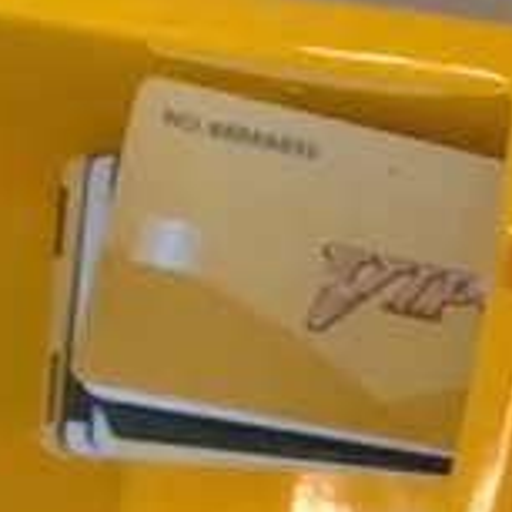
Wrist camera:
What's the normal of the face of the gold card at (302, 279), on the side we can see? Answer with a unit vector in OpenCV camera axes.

(-0.22, 0.01, -0.98)

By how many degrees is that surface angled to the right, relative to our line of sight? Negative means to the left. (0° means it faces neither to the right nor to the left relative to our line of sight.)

-11

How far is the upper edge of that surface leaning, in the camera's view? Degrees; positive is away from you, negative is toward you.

-2

